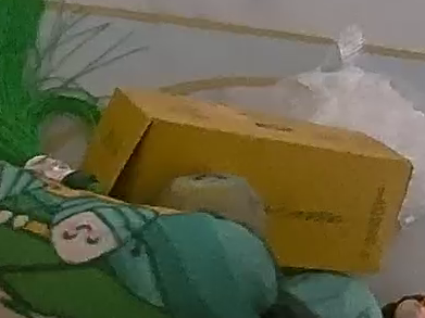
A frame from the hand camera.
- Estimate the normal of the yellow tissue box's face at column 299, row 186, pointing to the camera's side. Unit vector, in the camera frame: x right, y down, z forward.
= (0.38, 0.20, -0.90)
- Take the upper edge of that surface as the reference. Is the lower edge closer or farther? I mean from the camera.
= Farther
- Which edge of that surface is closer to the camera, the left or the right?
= The left edge
